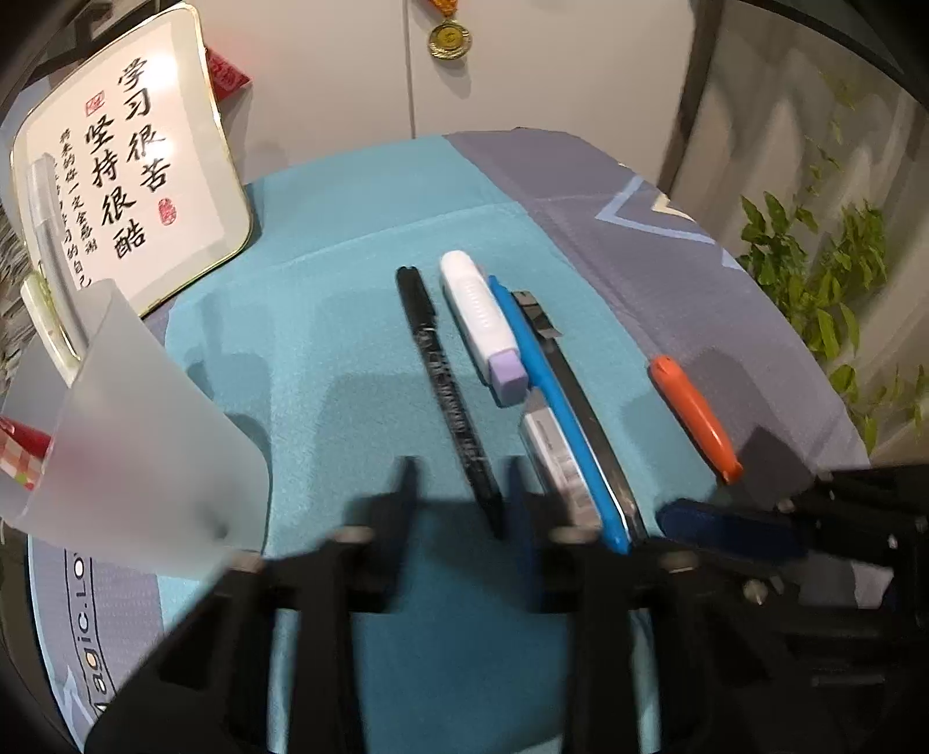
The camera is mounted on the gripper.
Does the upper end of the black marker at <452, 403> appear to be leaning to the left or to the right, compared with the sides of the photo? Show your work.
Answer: Ends: upper <402, 266>; lower <503, 537>
Result: left
